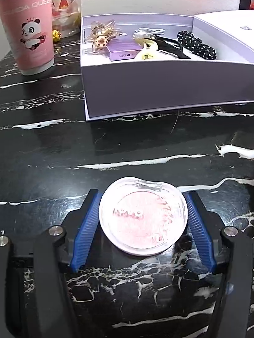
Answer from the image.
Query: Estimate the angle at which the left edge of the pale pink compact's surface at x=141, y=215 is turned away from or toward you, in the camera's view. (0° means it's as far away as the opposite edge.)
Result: 0°
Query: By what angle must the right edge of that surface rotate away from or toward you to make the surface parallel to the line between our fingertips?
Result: turn it 1° away from me
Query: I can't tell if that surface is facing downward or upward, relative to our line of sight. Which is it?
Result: up
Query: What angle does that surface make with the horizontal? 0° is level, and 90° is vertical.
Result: 3°
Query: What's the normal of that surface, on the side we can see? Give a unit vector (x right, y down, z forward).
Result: (-0.06, -0.51, -0.86)
